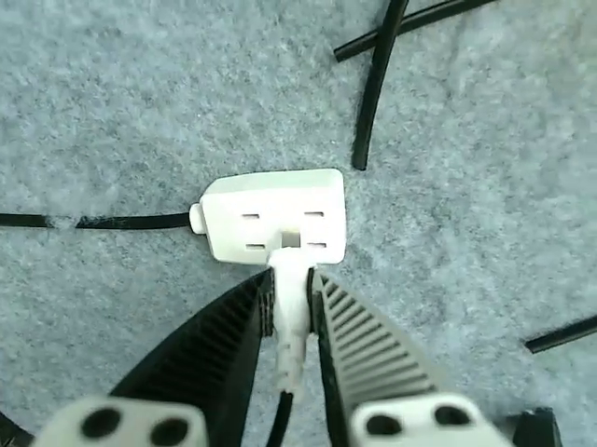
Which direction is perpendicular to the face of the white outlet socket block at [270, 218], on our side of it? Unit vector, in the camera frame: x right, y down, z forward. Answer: x=-0.22, y=0.46, z=-0.86
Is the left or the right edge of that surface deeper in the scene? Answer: left
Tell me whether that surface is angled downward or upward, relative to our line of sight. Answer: down
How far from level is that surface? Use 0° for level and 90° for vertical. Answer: 7°
